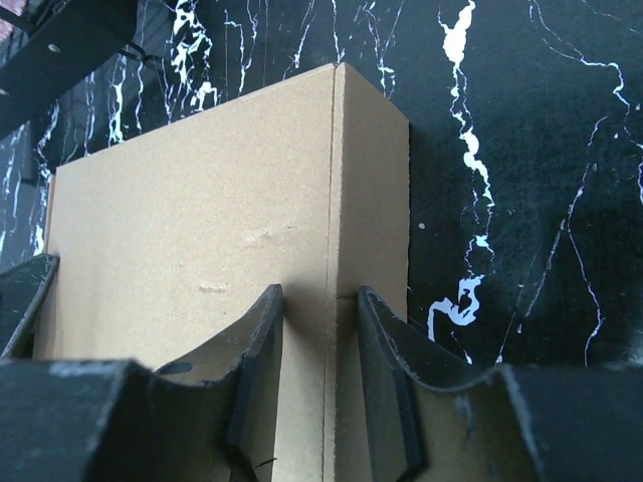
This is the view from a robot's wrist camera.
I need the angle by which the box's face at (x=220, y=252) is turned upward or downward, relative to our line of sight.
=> 8° upward.
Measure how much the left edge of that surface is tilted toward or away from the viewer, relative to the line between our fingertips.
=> 34° away from the viewer.
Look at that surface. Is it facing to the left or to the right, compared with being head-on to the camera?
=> To the left.
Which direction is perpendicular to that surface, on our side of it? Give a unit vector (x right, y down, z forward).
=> [-0.58, -0.11, -0.81]
